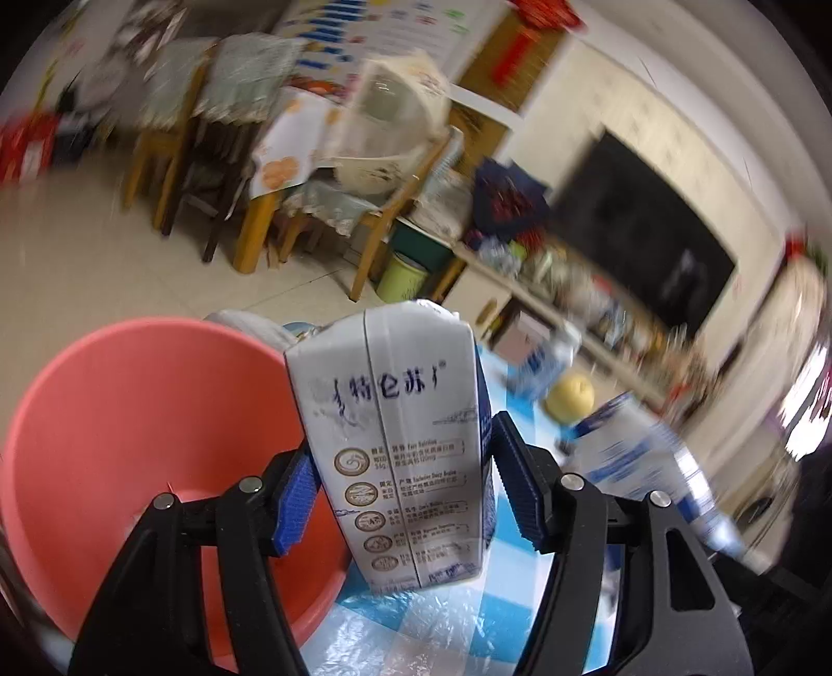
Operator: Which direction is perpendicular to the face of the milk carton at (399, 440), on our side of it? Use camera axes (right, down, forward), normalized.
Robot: [0.09, 0.23, -0.97]
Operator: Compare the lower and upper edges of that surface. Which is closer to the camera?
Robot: the upper edge
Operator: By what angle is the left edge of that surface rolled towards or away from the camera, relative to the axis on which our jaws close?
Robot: towards the camera by 4°
